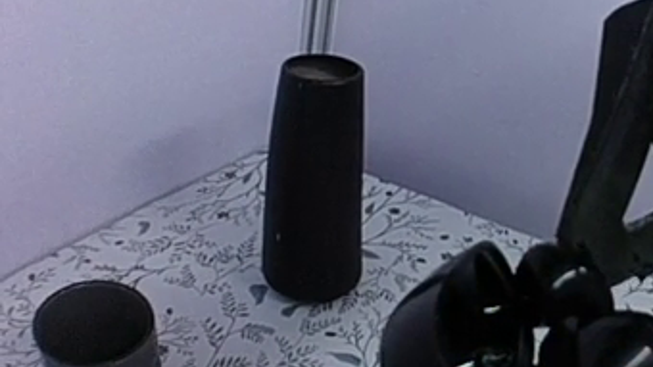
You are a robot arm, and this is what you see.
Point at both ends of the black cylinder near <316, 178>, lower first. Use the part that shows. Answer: <313, 302> and <325, 55>
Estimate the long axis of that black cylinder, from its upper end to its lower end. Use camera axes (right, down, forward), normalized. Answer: x=-0.06, y=0.90, z=0.43
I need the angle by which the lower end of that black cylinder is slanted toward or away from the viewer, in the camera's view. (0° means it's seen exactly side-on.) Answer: 26 degrees away
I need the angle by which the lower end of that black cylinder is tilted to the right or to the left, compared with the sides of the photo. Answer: 3 degrees left
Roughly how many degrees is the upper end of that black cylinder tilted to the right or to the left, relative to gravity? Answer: 0 degrees
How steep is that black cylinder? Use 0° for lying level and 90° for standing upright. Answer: 87 degrees
